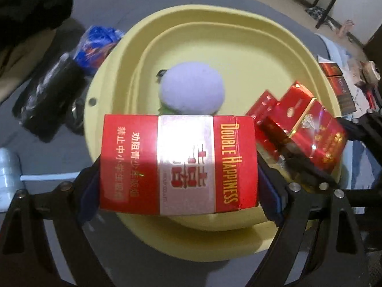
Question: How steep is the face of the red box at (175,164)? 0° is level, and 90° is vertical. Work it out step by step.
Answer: Normal (right, down, forward): (0.11, -0.13, -0.99)
Up: (0.15, -0.20, -0.97)
Result: 5°

